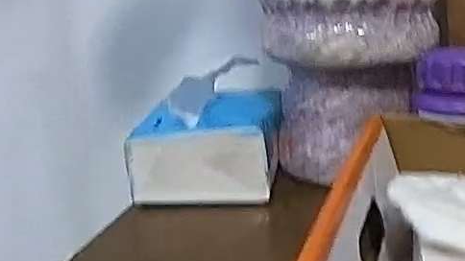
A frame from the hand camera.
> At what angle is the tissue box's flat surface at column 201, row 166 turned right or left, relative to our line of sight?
11° left.
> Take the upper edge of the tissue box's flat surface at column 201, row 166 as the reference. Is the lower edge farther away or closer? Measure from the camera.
Farther away.
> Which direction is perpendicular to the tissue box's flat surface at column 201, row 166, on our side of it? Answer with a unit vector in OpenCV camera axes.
(-0.15, 0.23, -0.96)
